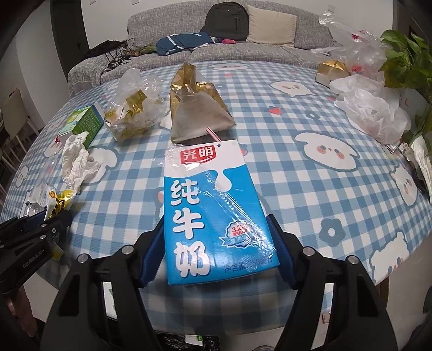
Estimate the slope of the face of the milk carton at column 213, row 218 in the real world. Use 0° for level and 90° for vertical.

2 degrees

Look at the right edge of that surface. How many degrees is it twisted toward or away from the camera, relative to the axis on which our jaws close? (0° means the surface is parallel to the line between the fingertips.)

toward by 2 degrees

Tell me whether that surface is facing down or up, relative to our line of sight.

up

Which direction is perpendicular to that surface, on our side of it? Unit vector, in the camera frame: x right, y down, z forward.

[-0.05, -0.62, -0.79]

